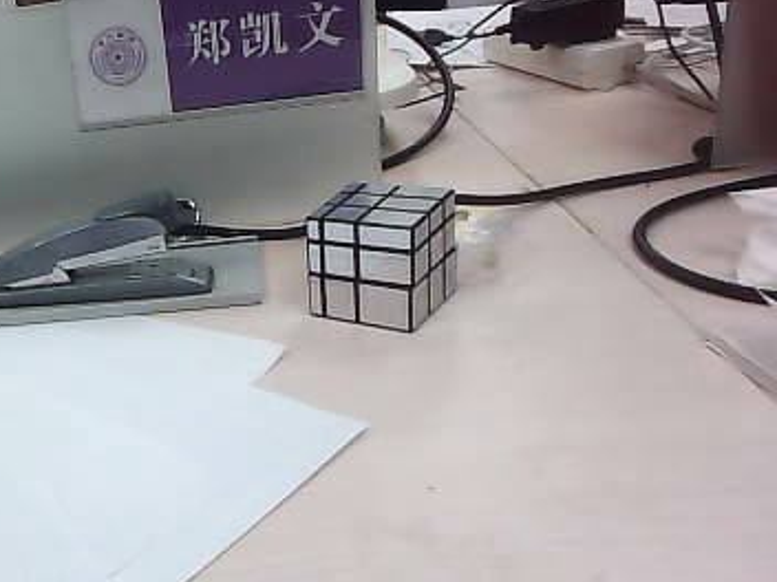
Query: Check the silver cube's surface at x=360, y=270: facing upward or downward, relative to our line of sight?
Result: Down.
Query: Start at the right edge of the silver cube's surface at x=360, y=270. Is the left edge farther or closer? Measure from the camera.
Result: Farther.
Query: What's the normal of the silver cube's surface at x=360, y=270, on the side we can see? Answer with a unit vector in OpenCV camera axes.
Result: [-0.51, 0.30, -0.81]
